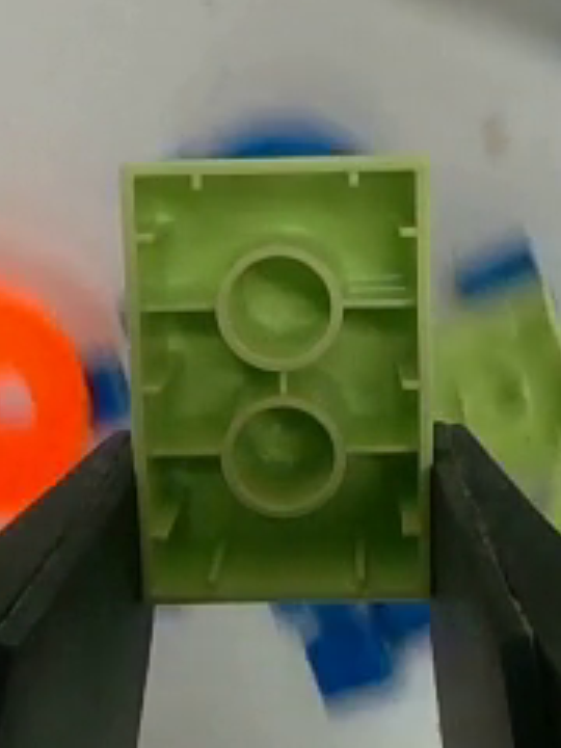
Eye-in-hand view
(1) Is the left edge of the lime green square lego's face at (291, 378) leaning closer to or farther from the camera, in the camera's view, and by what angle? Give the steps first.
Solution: Normal (right, down, forward): x=-0.04, y=0.13, z=-0.99
Result: 2 degrees farther
